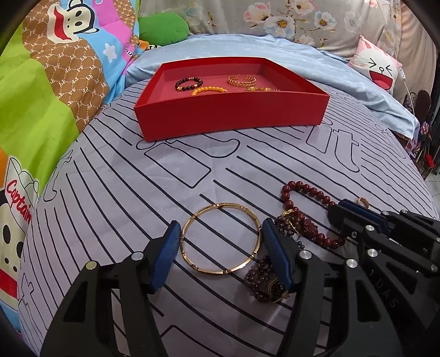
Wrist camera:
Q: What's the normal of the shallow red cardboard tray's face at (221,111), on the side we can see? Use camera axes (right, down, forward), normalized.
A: [0.17, 0.79, -0.59]
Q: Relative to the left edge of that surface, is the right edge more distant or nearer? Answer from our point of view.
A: More distant
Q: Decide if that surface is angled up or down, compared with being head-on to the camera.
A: Down
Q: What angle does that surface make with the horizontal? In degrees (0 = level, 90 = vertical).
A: 89 degrees
